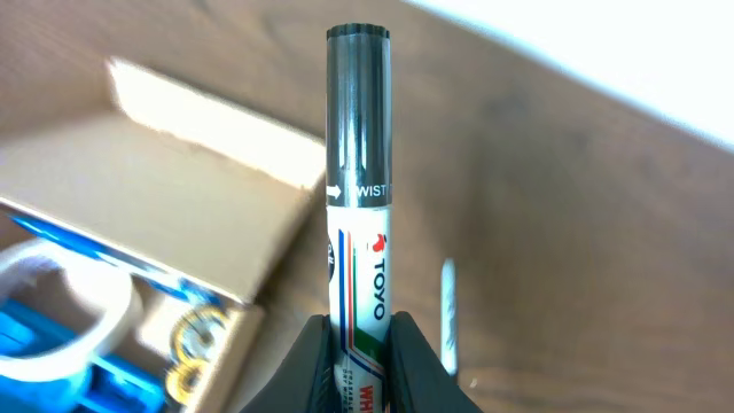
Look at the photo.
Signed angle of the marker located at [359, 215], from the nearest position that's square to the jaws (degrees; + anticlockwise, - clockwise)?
0
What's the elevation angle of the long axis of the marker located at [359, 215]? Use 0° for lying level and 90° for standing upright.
20°
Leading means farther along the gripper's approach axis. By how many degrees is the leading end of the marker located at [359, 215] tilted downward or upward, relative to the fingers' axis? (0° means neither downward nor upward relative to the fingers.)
Up by 69°
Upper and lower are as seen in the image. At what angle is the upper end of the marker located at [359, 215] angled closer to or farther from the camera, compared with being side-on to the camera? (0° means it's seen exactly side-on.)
Closer by 7°
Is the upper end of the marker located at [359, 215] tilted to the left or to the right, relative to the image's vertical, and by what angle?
Right by 1°
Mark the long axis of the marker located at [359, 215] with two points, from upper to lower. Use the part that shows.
[361, 24] and [357, 411]
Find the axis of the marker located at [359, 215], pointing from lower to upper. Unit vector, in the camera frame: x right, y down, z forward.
x=0.01, y=-1.00, z=-0.07
